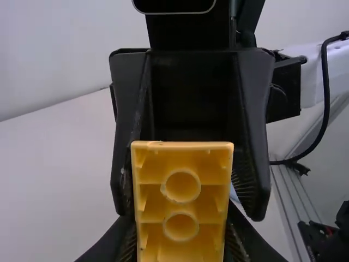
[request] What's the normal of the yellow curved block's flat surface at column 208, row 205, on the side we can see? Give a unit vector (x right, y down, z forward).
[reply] (0.00, 0.20, -0.98)
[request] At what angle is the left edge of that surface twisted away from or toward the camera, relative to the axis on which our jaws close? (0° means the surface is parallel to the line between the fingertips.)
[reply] 1° toward the camera.
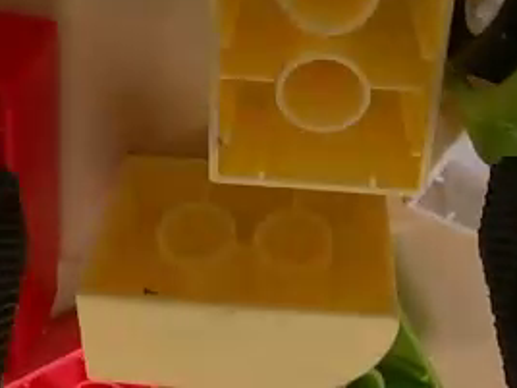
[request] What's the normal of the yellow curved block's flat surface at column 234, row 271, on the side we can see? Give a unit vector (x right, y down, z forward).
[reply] (0.01, -0.66, -0.75)
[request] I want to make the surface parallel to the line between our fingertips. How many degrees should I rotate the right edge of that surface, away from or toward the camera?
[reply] Turn it 1° toward the camera.
